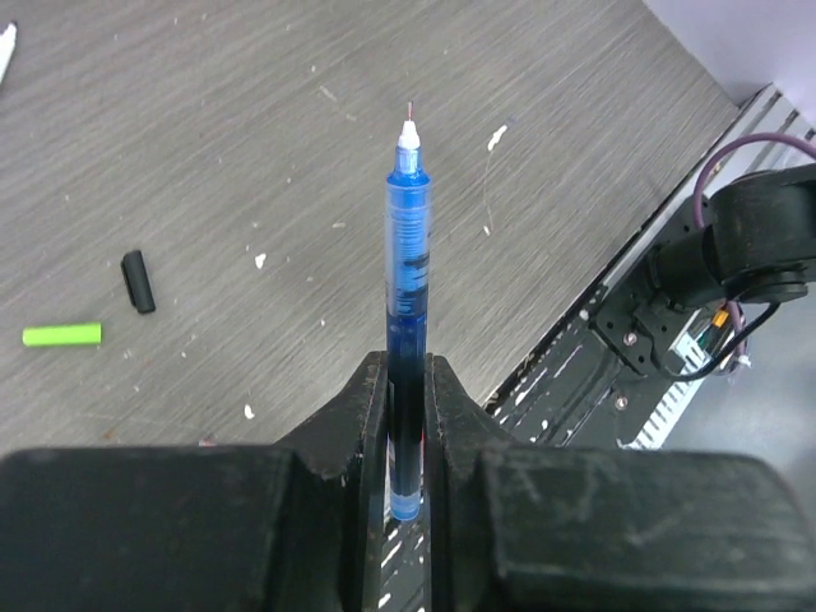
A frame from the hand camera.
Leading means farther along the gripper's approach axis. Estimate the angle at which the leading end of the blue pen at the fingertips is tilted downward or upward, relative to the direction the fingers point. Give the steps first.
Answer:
Ends: upper (408, 103); lower (403, 519)
Axis, lower to upper (right, down, forward): x=0.01, y=-0.85, z=-0.53
Fingers: x=0.00, y=-0.77, z=0.64
Result: Upward by 71°.
